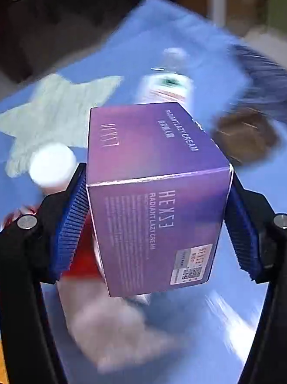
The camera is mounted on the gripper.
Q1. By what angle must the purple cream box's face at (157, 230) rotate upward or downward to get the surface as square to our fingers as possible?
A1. Turn it 4° up.

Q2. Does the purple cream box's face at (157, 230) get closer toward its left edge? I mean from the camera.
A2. Yes.

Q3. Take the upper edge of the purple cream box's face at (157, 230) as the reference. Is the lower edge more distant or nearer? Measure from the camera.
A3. More distant.

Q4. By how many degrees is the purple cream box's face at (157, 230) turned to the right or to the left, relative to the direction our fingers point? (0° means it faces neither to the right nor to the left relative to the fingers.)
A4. 8° right.

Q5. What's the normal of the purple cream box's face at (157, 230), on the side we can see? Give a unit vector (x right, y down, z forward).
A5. (0.12, 0.60, -0.79)

